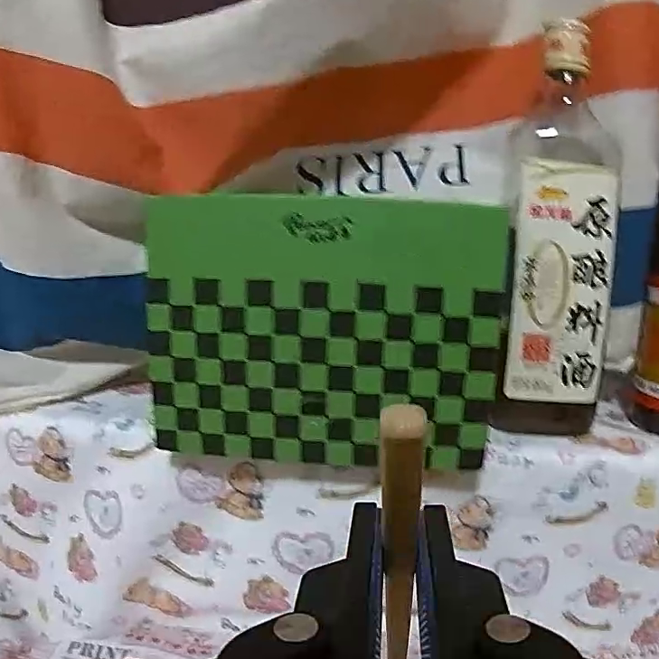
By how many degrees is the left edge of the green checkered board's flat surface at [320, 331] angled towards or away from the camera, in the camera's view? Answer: away from the camera by 8°
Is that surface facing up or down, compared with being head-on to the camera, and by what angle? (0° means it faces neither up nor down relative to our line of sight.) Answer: down by 12°
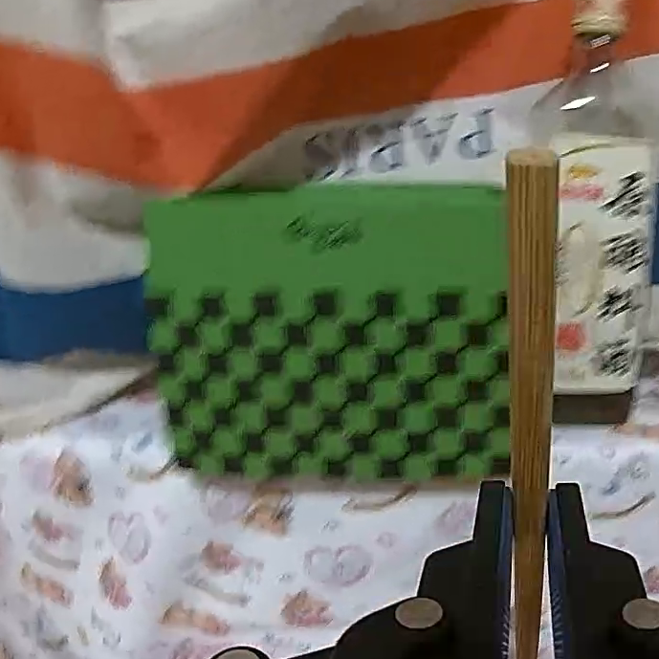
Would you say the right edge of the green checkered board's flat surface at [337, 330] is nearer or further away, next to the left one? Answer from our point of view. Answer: nearer
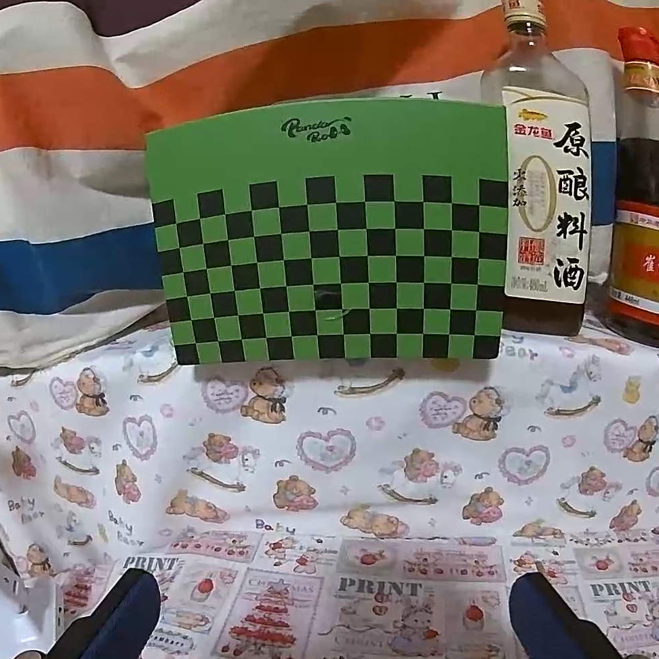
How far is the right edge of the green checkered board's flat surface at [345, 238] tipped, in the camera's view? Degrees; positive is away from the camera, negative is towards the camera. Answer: -3
